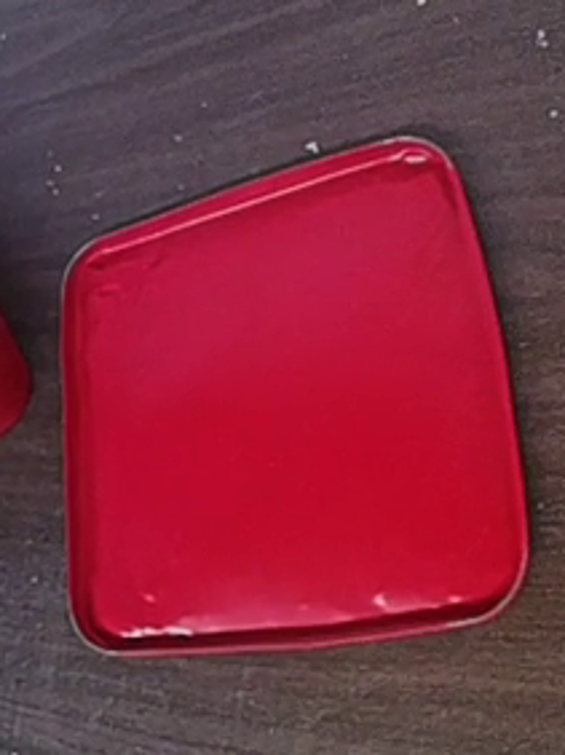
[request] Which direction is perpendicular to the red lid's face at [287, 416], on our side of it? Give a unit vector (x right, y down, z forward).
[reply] (-0.33, -0.27, -0.90)
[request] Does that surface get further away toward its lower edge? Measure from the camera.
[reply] nope
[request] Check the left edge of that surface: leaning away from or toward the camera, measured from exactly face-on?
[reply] away
